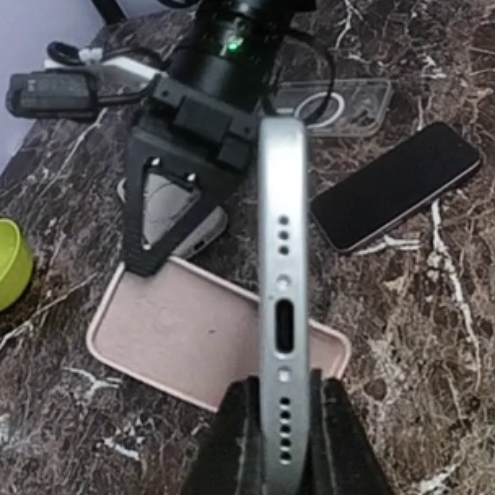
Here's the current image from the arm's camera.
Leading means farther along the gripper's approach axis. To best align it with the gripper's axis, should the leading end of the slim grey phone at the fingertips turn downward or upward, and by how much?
Turn it down by 49 degrees.

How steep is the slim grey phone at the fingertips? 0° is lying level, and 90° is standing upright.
32 degrees.

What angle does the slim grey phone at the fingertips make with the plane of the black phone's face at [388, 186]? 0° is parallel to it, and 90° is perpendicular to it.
31 degrees.

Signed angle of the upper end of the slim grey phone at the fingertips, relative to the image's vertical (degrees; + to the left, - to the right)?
1

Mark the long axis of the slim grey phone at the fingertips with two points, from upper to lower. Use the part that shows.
[283, 117] and [286, 494]

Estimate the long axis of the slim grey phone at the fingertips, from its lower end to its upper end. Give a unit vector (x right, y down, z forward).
(0.00, -1.00, 0.04)

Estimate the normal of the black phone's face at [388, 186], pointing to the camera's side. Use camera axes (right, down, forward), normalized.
(-0.43, -0.54, -0.72)

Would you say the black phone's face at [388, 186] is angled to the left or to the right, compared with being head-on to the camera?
Left.

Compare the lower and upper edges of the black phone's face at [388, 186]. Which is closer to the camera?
Lower.

